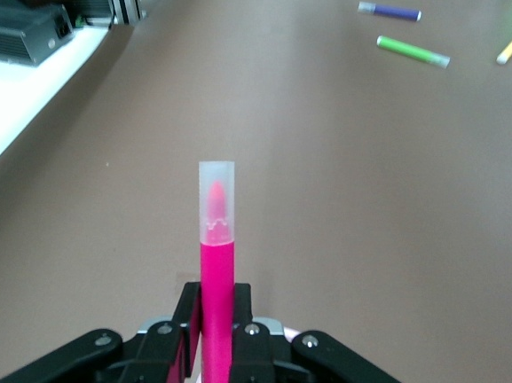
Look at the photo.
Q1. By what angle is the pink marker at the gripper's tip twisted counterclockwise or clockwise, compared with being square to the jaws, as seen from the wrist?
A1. 0 degrees

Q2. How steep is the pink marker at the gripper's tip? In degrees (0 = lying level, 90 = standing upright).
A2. 40 degrees

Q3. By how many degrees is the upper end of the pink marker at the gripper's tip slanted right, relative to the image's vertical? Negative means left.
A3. -1

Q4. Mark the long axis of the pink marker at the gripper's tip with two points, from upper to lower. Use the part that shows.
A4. (215,161) and (219,382)

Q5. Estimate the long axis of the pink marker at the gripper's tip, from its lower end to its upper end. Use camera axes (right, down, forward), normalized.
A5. [-0.02, -1.00, -0.02]

